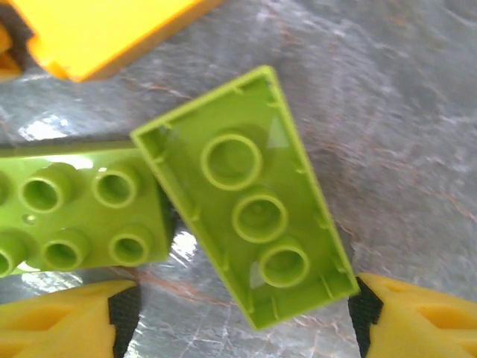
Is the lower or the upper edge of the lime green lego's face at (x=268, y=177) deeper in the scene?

the lower edge

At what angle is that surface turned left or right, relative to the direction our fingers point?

right by 3 deg

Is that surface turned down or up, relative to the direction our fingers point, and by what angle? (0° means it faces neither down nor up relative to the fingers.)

up by 4 deg

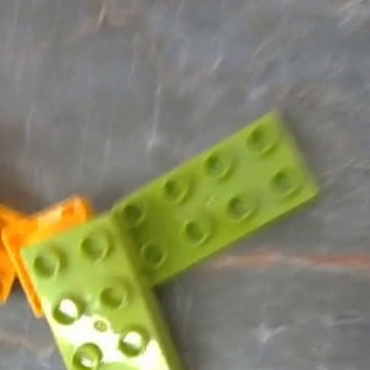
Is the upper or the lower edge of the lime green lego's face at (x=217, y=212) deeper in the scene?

the upper edge

